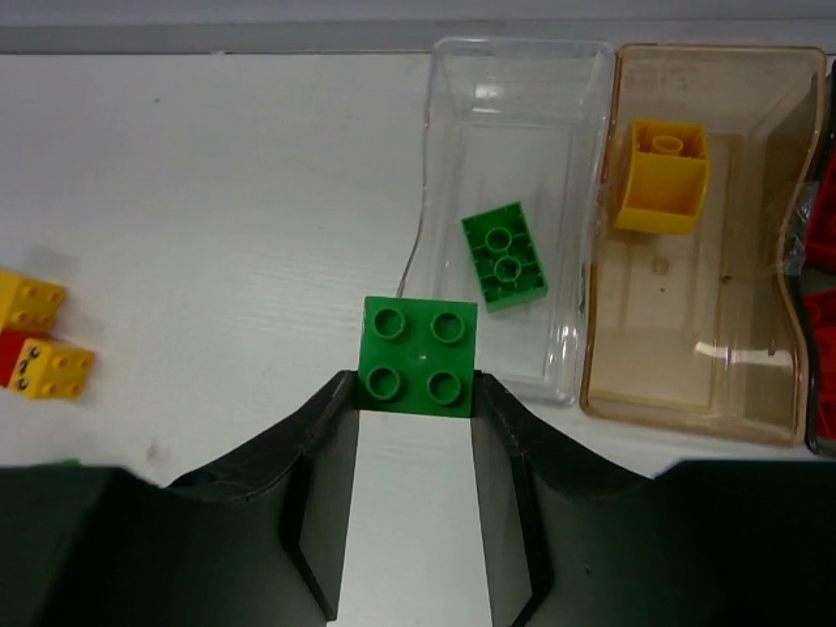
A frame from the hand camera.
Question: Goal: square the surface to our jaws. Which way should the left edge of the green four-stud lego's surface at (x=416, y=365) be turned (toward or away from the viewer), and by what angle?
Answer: Turn it 5° toward the viewer.

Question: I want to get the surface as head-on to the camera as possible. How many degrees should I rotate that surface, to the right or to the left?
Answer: Turn it 5° to the right.

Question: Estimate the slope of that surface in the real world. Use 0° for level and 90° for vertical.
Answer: 5°.

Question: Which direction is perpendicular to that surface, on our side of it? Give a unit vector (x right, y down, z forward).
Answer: x=-0.09, y=-0.17, z=-0.98

